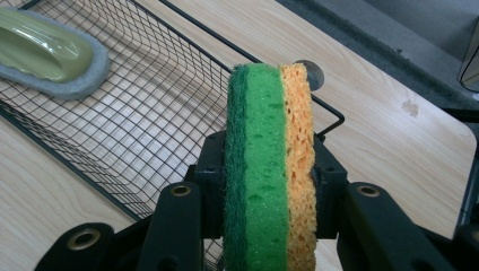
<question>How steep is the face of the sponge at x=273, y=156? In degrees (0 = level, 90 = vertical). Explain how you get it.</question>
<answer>Normal (right, down, forward): [0.10, -0.28, -0.96]
Up: [0.16, -0.33, -0.93]
Result: 5°</answer>
